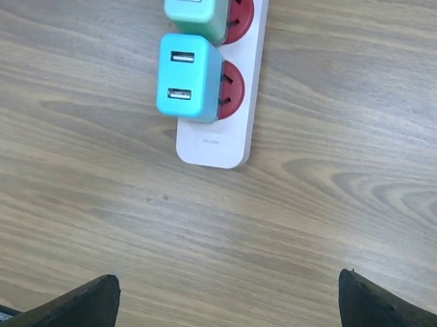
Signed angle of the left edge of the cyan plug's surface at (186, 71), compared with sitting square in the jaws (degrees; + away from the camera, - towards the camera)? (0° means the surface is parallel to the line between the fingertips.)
2
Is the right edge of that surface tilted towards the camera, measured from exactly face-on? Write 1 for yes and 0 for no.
1
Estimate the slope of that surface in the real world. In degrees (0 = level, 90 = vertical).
5 degrees
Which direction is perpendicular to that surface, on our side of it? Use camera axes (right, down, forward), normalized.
x=-0.10, y=0.06, z=-0.99
